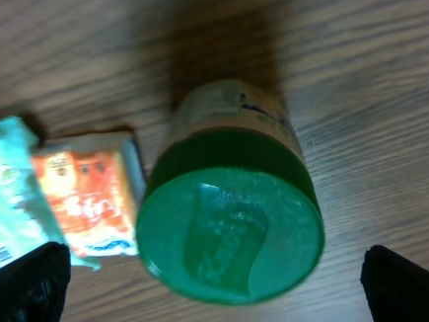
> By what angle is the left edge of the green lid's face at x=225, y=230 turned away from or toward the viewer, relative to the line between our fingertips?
0°
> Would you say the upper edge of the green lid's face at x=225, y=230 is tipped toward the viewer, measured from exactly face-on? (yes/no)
yes
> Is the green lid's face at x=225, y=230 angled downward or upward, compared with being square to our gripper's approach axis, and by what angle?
5° down
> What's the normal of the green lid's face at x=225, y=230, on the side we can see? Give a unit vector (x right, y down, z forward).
(-0.02, 0.55, -0.84)
